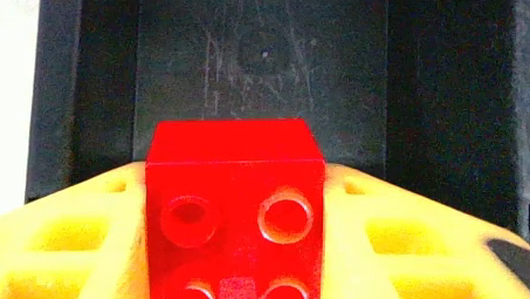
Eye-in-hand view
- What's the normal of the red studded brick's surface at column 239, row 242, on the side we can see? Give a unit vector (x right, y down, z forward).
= x=0.12, y=0.37, z=-0.92
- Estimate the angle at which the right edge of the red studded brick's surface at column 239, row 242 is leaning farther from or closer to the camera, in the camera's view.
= 5° farther from the camera
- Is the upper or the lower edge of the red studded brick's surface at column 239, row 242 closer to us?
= The upper edge
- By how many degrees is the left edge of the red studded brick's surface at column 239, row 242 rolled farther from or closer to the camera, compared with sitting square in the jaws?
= 4° closer to the camera
